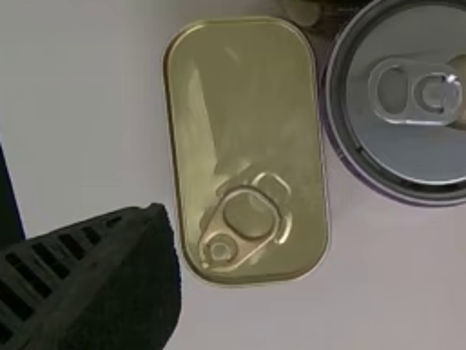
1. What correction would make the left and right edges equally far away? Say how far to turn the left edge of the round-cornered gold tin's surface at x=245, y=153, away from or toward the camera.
Turn it toward the camera by 9 degrees
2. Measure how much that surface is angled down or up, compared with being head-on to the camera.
Down by 2 degrees
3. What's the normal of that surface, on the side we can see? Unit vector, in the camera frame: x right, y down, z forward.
x=-0.17, y=0.06, z=-0.98
